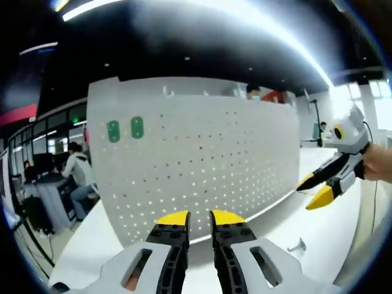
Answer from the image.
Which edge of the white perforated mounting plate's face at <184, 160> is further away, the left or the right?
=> Right
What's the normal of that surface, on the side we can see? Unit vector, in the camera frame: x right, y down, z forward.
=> x=0.33, y=0.03, z=-0.94
